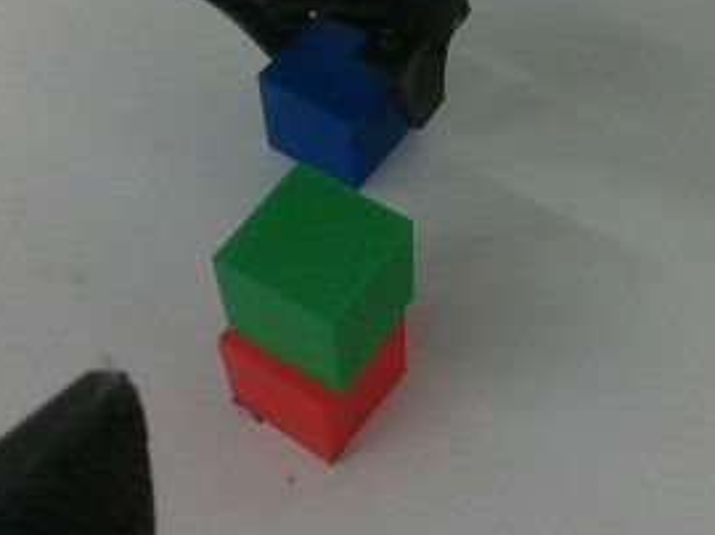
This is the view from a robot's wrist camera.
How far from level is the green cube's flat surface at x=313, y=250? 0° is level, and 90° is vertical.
4 degrees.

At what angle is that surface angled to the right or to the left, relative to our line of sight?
3 degrees to the left.

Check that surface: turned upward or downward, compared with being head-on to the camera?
Upward.

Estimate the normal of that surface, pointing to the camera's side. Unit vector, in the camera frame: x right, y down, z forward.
x=-0.02, y=-0.51, z=-0.86

